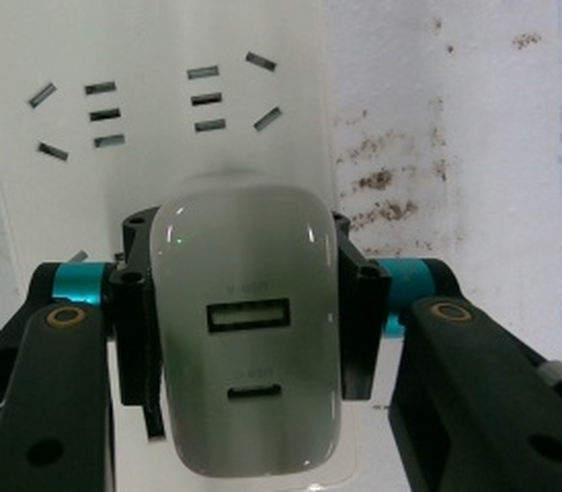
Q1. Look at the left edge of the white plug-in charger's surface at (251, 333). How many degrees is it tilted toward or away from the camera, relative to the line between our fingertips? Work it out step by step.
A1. Normal (right, down, forward): (0.19, 0.14, -0.97)
Line between the fingertips: (0.98, 0.01, 0.21)
Result: away from the camera by 1 degree

